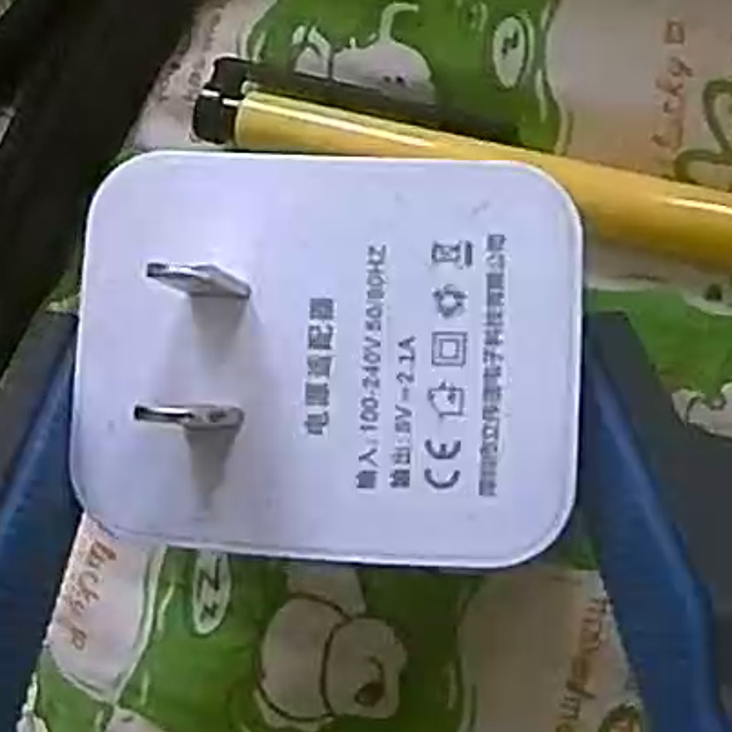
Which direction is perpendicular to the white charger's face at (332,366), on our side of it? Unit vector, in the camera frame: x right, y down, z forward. x=-0.09, y=-0.02, z=-1.00
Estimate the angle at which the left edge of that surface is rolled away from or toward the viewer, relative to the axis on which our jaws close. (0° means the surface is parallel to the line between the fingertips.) Away from the viewer by 7 degrees.
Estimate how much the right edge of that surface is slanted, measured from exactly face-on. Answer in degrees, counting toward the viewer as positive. 7
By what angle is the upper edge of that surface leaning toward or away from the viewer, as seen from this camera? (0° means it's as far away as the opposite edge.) Away from the viewer by 1 degree.
